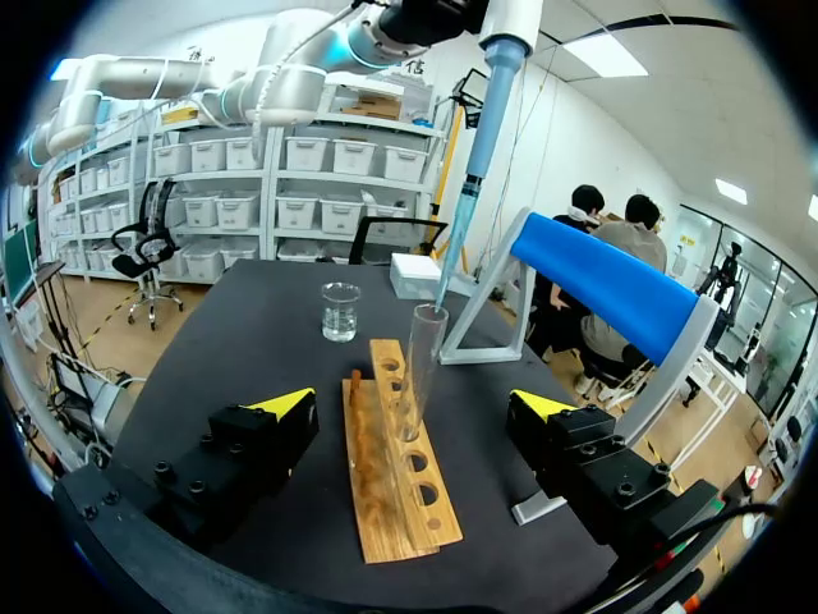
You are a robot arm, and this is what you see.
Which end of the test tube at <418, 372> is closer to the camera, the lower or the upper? Upper.
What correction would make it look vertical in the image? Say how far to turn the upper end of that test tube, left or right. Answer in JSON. {"turn": "left", "degrees": 12}
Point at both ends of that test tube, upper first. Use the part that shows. <432, 304> and <403, 440>
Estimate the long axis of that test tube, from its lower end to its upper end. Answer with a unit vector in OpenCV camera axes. (0.12, -0.85, -0.52)
